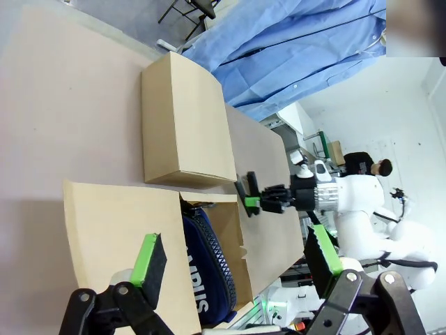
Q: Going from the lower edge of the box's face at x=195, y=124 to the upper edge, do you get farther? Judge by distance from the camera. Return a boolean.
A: true
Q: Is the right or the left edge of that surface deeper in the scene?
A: right
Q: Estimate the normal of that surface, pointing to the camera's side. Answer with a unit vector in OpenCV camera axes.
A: [0.81, -0.25, -0.53]
